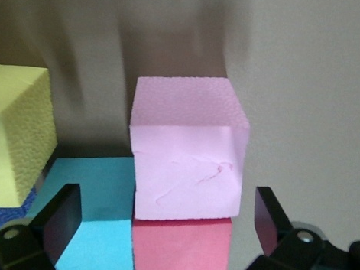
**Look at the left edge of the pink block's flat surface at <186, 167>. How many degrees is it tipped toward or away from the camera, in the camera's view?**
toward the camera by 5°

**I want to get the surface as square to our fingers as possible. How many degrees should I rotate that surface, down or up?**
turn it up by 20°

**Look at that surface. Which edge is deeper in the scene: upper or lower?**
the lower edge

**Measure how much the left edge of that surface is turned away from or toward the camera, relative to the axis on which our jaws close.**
toward the camera by 4°

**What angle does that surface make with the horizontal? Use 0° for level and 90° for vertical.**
1°

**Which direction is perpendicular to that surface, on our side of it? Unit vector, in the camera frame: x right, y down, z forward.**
x=0.05, y=0.55, z=-0.84

